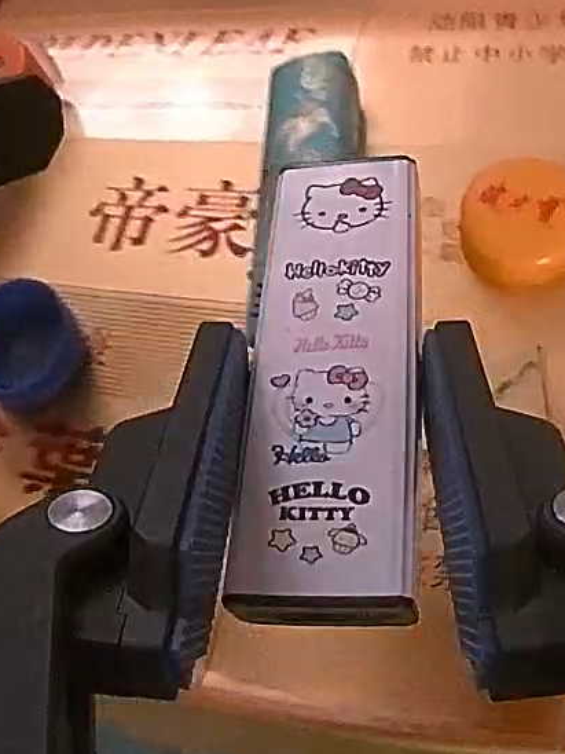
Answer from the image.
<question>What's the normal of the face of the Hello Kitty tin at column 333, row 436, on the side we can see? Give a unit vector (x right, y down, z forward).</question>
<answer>[-0.17, -0.46, -0.87]</answer>
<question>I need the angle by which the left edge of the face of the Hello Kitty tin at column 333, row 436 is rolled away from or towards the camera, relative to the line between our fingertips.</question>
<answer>7° away</answer>
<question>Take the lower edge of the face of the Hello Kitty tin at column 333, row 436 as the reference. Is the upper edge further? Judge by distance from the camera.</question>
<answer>yep</answer>
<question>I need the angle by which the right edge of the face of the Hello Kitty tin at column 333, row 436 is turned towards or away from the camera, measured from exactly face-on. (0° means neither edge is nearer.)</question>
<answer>8° towards</answer>
